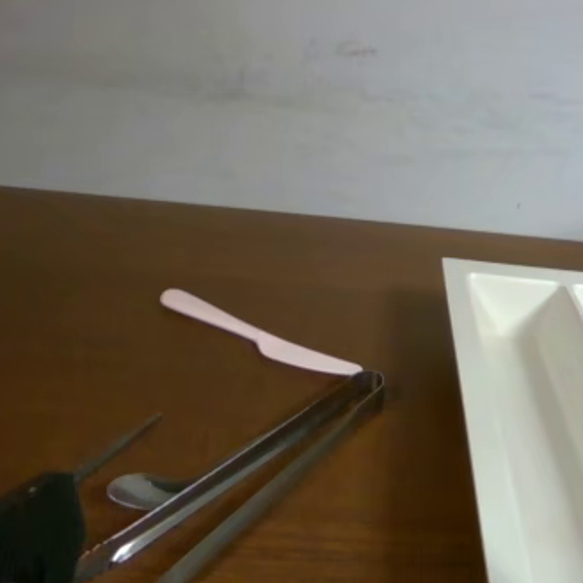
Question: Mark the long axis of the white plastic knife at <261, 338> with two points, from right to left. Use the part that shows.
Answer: <356, 381> and <162, 293>

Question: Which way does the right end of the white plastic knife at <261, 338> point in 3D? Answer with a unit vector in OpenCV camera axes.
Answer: (0.79, 0.32, -0.52)

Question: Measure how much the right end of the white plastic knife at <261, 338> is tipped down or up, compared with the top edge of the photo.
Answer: Down by 24 deg

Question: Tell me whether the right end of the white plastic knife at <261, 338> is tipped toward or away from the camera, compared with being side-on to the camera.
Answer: Toward the camera

